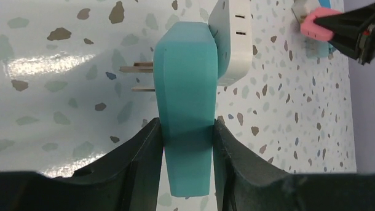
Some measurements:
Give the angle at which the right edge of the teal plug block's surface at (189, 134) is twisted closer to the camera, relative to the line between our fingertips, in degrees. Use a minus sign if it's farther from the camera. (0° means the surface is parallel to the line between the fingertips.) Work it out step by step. Normal (right, down, forward): x=0.02, y=0.63, z=-0.78
Line between the fingertips: x=1.00, y=0.01, z=-0.04
Result: -3
